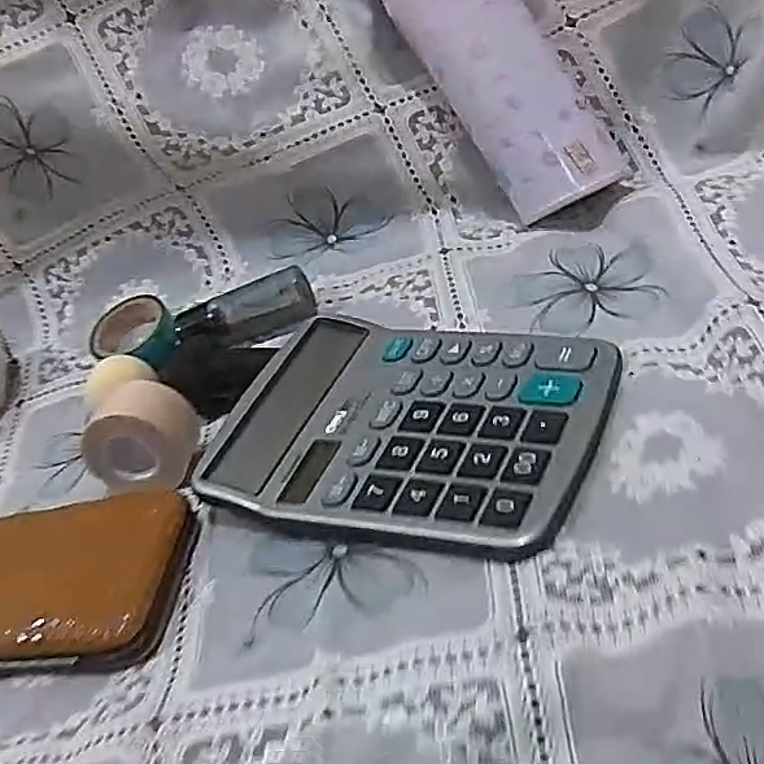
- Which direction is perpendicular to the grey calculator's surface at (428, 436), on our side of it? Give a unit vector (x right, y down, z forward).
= [-0.28, -0.76, -0.58]
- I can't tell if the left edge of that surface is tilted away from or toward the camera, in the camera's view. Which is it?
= Away from the camera
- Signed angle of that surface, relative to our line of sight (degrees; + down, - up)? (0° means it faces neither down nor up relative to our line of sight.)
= -49
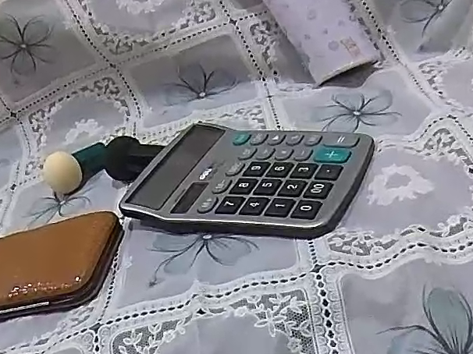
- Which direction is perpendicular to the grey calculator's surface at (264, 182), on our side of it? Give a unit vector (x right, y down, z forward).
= [-0.26, -0.82, -0.52]
